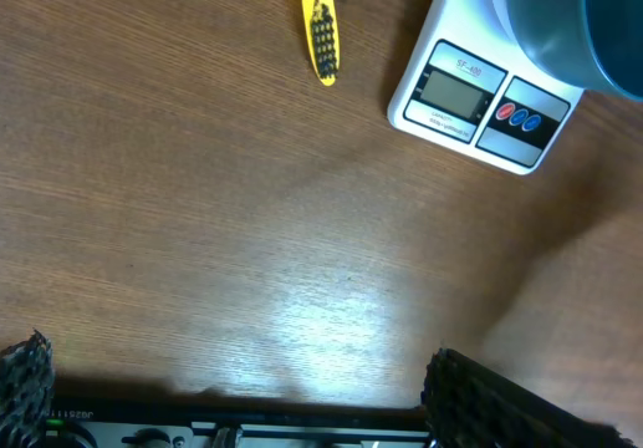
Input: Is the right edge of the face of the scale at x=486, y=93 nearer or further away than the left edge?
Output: further away
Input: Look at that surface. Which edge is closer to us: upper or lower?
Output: the upper edge
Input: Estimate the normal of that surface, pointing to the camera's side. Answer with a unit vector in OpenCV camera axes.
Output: x=0.39, y=0.42, z=-0.82
